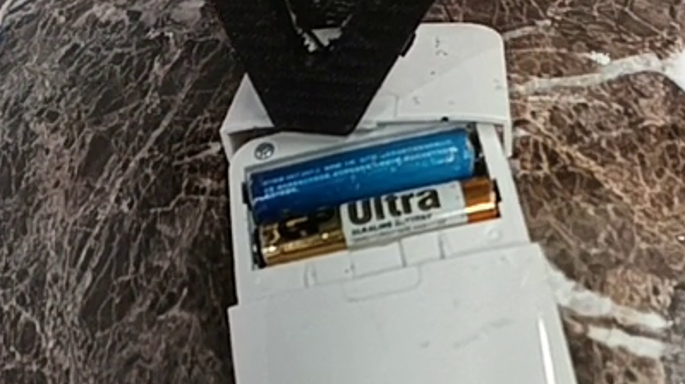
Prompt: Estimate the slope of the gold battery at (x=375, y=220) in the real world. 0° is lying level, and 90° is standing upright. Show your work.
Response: Ends: left (x=254, y=248); right (x=497, y=195)
Axis, right to left (right, down, forward): (-0.97, 0.21, 0.12)
Up: (-0.20, -0.45, -0.87)
Result: 0 deg

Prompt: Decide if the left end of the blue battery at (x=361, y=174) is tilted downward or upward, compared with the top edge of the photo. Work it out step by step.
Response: Ends: left (x=249, y=203); right (x=474, y=149)
Result: down

